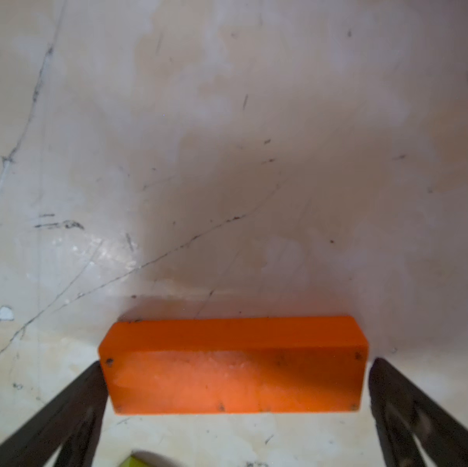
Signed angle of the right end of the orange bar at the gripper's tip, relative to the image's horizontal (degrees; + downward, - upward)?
-1
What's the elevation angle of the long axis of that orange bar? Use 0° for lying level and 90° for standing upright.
1°
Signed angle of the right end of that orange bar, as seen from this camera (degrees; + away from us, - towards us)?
-2
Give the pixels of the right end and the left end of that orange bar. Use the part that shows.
372,366 and 95,369
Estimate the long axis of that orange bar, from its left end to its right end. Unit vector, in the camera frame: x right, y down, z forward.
[1.00, -0.02, -0.01]
